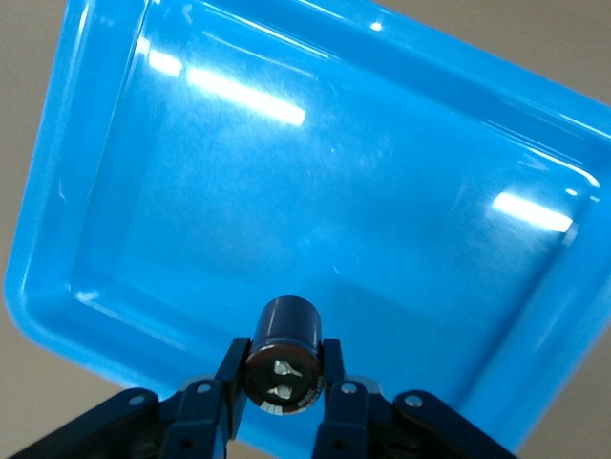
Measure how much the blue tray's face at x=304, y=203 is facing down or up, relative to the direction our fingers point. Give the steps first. Normal (right, down, forward): (-0.11, 0.21, -0.97)
Fingers: (0.01, -0.08, 1.00)
Result: 8° down
